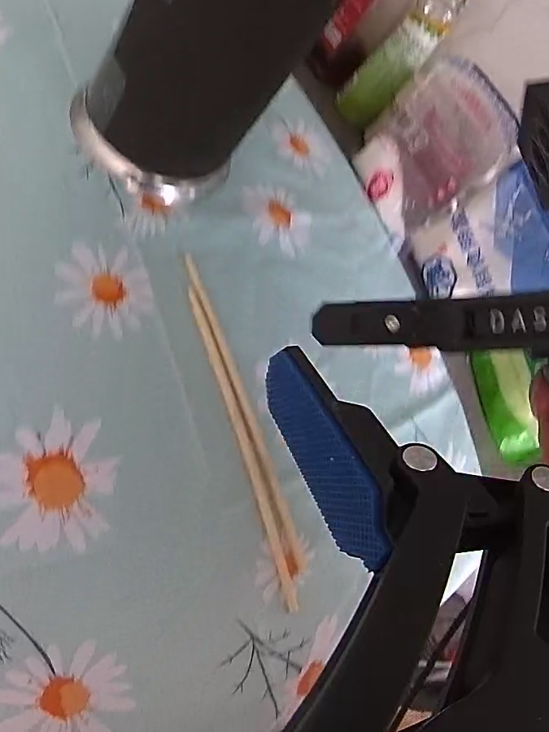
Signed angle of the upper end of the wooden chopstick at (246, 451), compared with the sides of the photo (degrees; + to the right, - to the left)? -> -18
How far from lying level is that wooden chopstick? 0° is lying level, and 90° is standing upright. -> 0 degrees
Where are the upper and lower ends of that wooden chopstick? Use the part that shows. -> (190, 287) and (295, 612)
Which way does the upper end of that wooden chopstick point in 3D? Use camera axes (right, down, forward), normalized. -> [-0.36, -0.92, 0.12]
